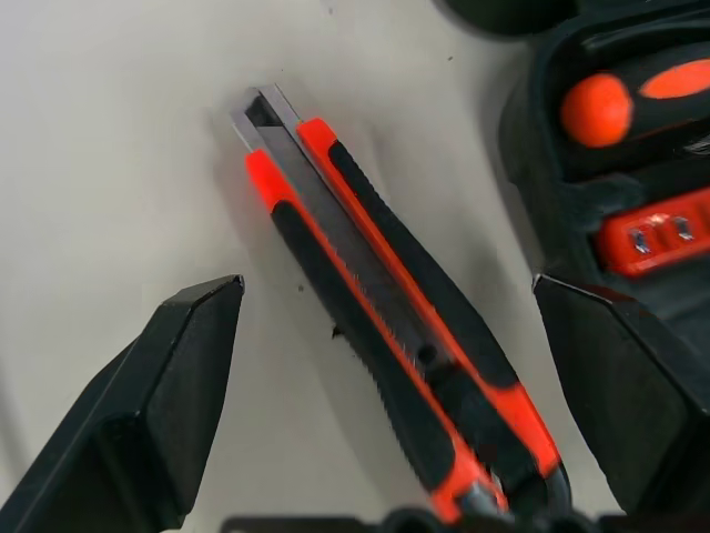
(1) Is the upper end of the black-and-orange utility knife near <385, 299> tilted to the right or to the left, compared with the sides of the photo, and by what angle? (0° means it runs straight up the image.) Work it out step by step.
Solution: Ends: upper <252, 90>; lower <532, 530>
Result: 33° left.
